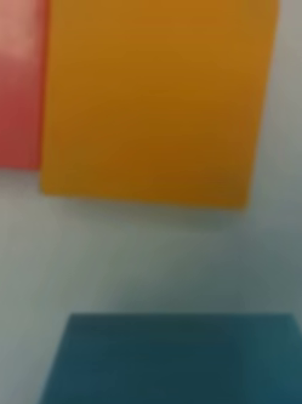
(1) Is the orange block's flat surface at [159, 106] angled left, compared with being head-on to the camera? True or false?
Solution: false
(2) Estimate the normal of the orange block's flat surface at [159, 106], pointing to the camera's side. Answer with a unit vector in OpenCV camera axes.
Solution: (0.15, 0.15, -0.98)
